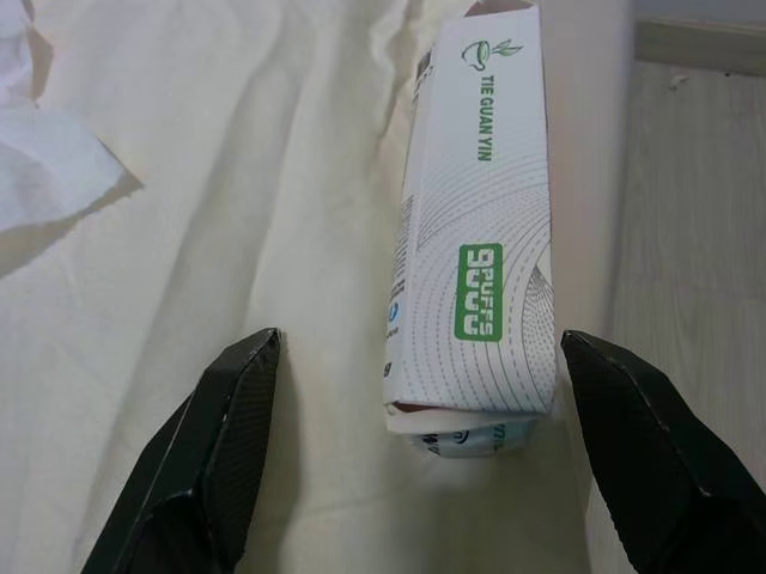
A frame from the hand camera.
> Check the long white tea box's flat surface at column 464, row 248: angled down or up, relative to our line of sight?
Up
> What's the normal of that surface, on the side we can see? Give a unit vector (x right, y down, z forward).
[-0.17, -0.53, -0.83]
